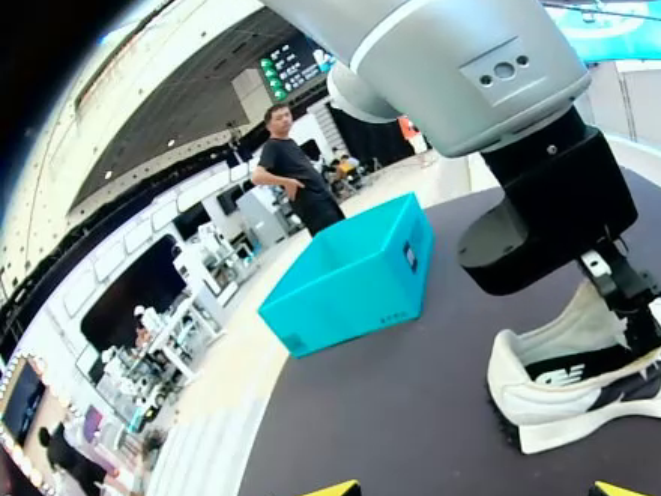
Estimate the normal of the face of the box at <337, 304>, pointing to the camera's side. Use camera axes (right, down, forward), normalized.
x=-0.30, y=0.44, z=-0.85
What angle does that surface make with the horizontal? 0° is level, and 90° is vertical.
89°.
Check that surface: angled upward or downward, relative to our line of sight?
Down.
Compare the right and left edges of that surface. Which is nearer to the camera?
Right.
